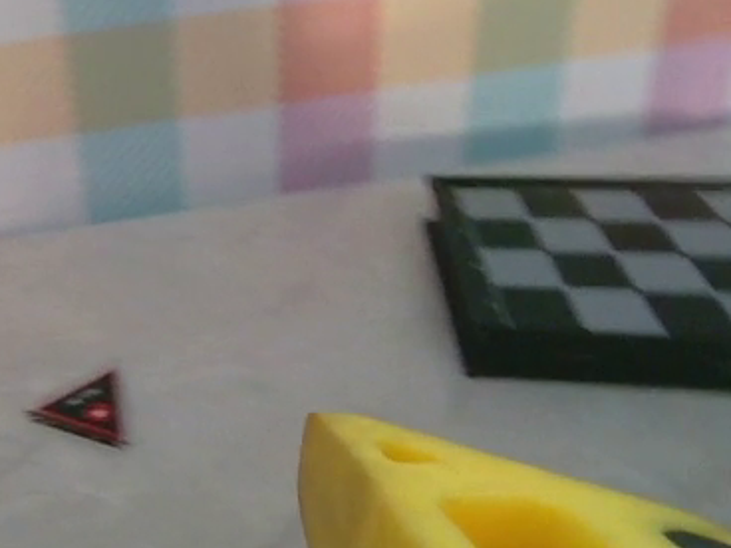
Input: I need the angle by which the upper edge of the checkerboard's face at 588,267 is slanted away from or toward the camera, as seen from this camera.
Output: away by 56°
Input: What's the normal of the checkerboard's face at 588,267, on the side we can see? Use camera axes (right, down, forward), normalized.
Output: x=0.07, y=-0.81, z=-0.58
